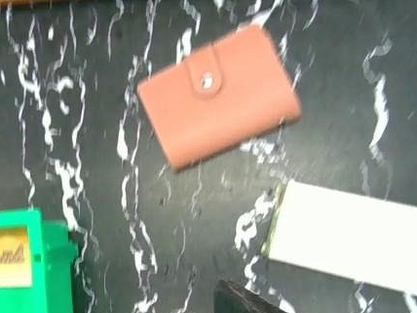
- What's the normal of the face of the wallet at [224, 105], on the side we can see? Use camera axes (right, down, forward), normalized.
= [-0.05, -0.14, -0.99]
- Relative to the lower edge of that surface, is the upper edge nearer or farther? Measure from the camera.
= Farther.
